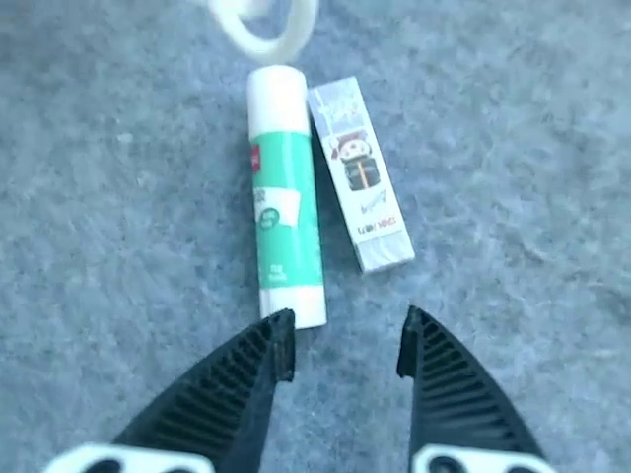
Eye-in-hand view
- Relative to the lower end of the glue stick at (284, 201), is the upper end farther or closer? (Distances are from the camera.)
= Farther.
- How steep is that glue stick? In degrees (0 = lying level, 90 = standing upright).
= 3°.
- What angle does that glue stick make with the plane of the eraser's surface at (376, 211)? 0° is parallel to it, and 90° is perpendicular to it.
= 2°.
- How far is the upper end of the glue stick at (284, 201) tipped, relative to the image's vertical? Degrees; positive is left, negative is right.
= 4
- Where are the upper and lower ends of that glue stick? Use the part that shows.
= (274, 66) and (293, 329)
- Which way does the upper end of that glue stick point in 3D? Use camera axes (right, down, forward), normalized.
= (-0.08, -0.99, 0.10)
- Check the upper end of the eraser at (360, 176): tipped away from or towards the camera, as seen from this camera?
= Away from the camera.
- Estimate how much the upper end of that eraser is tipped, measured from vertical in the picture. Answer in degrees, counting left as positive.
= 17
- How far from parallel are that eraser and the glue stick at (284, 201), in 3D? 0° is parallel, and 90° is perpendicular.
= 13°.
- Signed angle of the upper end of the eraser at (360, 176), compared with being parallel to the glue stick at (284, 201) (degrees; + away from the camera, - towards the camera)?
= 4
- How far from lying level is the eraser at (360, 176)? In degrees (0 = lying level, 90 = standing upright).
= 0°.
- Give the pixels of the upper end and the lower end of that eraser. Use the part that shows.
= (330, 81) and (388, 267)
